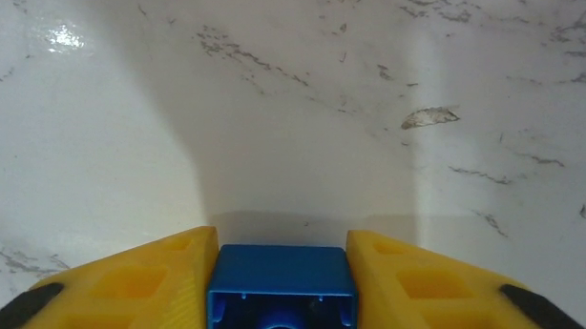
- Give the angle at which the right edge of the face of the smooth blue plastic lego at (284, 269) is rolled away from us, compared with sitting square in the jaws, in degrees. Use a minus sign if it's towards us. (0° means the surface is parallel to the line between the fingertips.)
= 1
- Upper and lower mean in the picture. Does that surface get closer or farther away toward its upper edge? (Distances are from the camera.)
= Farther away
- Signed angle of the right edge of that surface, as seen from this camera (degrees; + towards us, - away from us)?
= -3
